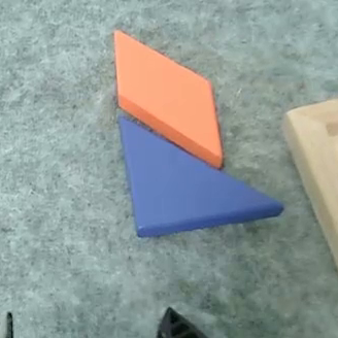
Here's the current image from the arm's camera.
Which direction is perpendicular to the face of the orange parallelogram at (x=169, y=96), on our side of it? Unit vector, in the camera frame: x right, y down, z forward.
[0.04, -0.51, -0.86]
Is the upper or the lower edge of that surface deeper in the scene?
upper
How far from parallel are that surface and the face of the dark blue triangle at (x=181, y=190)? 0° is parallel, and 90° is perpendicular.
3 deg
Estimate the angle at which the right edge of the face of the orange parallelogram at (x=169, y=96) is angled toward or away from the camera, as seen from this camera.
2 deg away
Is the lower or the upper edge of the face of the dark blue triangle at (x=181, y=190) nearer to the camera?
lower
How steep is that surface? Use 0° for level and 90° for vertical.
2 deg
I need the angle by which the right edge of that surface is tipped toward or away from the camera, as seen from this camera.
3 deg away
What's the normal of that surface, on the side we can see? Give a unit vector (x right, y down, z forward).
[0.02, -0.47, -0.88]
